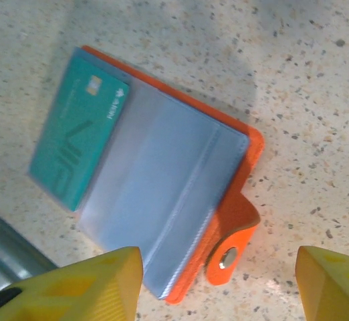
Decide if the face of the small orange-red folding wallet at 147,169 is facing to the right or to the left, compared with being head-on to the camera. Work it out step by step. Normal (right, down, forward): (-0.51, -0.04, -0.86)
Result: to the left
